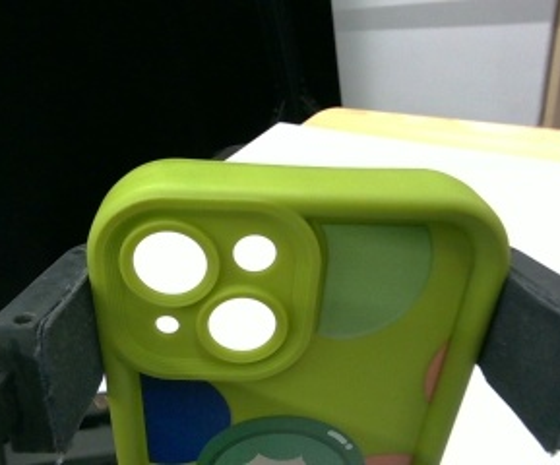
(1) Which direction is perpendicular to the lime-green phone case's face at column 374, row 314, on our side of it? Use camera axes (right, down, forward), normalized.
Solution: (0.08, 0.35, -0.93)
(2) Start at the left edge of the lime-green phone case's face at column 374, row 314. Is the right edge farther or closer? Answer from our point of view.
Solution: Farther
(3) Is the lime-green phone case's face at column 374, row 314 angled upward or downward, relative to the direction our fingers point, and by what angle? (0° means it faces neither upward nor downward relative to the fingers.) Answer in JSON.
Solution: {"direction": "down", "degrees": 3}
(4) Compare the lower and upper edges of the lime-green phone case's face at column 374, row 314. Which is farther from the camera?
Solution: The lower edge
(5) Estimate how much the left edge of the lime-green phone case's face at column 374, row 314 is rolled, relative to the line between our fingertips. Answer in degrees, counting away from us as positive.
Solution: -1
